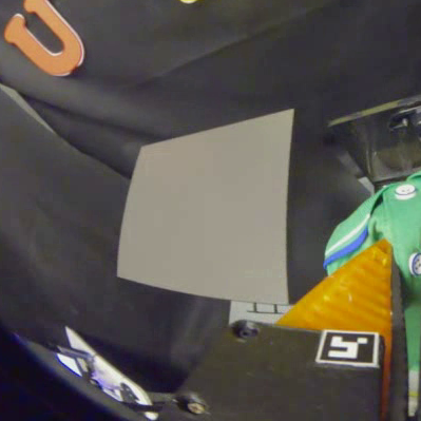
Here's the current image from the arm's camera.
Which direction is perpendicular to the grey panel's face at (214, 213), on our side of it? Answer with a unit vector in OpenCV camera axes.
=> (-0.66, -0.33, -0.68)
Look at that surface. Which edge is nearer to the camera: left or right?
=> Right
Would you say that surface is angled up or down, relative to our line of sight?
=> Up
